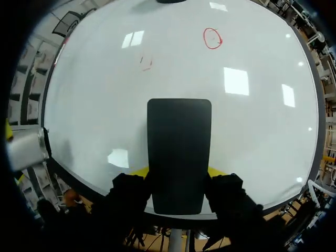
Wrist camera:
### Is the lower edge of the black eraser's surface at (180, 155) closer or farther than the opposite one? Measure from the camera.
farther

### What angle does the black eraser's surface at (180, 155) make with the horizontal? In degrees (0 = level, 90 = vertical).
5°

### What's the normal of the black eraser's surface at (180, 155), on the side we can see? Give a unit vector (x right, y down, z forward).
[-0.09, 0.08, -0.99]

